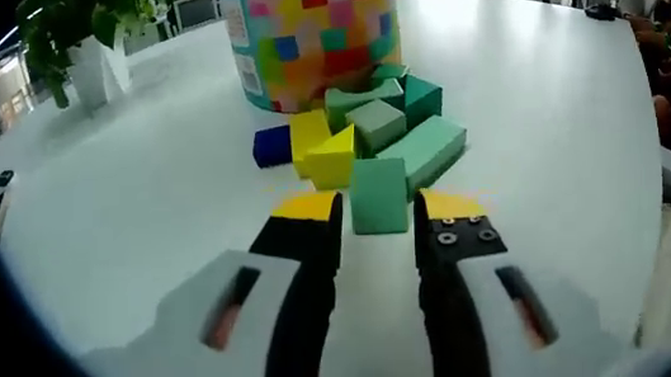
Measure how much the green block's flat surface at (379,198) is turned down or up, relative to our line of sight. down by 2°
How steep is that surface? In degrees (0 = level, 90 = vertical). 41°
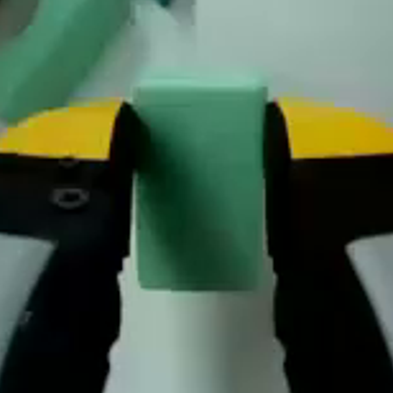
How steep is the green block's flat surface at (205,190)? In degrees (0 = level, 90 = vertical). 22°
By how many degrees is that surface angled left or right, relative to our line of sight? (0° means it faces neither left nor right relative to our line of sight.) left by 4°
